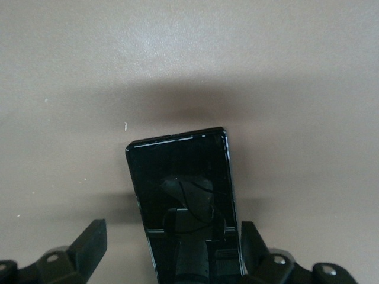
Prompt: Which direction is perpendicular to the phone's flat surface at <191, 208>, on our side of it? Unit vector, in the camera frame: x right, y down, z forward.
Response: x=-0.04, y=0.23, z=-0.97

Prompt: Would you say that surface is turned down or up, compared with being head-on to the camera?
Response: Down

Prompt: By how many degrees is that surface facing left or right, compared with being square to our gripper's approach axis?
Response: 3° left

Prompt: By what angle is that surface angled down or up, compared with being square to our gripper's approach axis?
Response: 7° down

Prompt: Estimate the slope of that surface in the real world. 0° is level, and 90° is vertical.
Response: 3°

